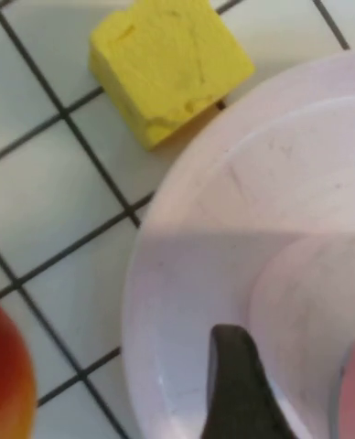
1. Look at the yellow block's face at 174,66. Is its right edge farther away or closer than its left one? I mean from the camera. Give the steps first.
Normal (right, down, forward): [0.20, 0.06, -0.98]
Result: Farther away.
